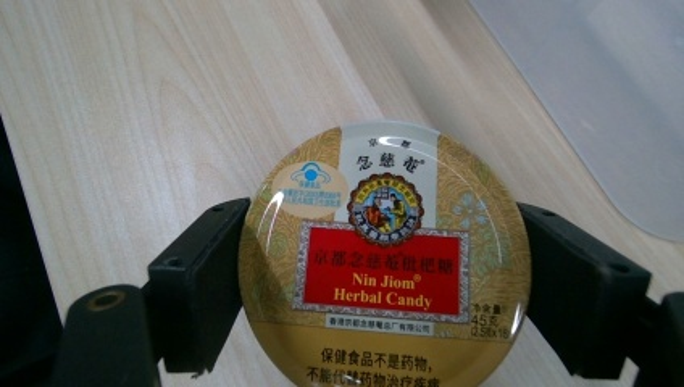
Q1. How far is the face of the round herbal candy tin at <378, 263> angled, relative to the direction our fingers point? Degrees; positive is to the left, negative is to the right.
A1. 5

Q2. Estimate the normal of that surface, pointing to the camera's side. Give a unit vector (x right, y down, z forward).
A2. x=-0.06, y=-0.18, z=-0.98

